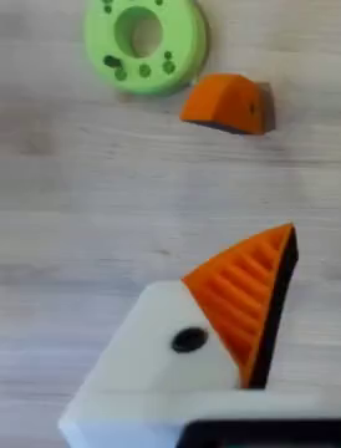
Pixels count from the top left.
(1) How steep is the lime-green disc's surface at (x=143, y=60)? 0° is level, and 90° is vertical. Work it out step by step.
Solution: Normal (right, down, forward): [-0.50, 0.10, -0.86]
Up: [-0.49, 0.11, -0.87]
Result: 1°.
